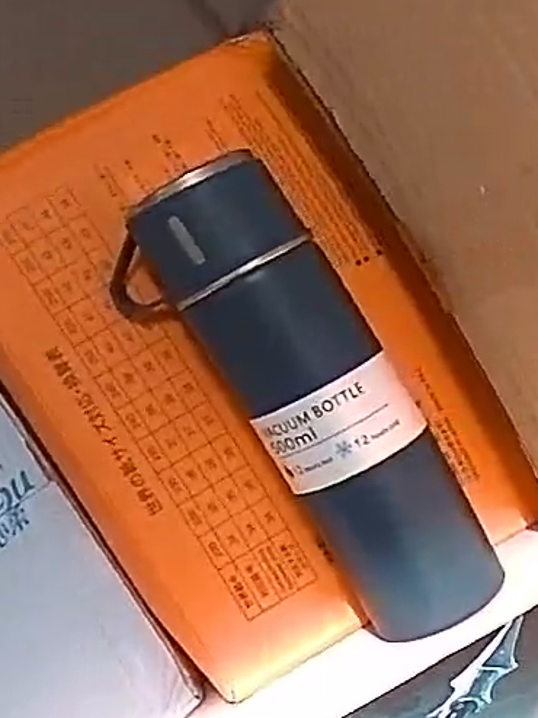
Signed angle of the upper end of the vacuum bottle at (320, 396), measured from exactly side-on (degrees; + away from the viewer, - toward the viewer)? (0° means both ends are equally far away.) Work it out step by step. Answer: Ends: upper (171, 181); lower (458, 622)
Axis, lower to upper (right, down, forward): x=-0.53, y=-0.84, z=-0.03
Result: -5
